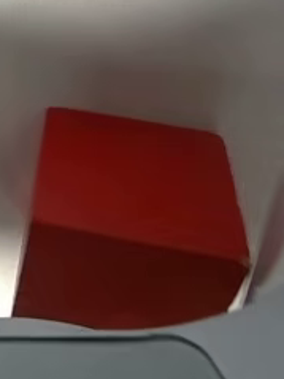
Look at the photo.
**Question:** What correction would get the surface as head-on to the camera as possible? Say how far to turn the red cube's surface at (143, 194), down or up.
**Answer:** turn it down by 50°

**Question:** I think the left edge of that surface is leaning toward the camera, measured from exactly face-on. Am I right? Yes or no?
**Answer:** yes

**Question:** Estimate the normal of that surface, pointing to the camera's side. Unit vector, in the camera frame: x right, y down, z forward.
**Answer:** (0.26, -0.74, -0.62)

